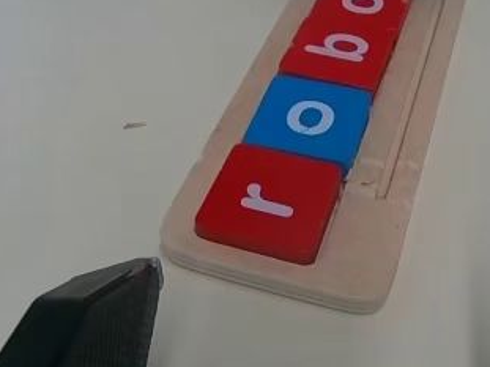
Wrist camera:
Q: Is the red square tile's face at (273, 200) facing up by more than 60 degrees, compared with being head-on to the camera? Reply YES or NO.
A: NO
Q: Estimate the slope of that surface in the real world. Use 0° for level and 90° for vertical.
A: 2 degrees
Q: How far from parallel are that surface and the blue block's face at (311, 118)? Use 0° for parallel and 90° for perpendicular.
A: 3 degrees
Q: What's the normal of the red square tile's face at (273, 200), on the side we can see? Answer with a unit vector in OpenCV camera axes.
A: (-0.08, -0.66, -0.75)
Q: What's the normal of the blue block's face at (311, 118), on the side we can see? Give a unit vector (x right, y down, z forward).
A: (-0.08, -0.69, -0.72)
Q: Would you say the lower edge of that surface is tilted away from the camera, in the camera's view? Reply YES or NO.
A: NO
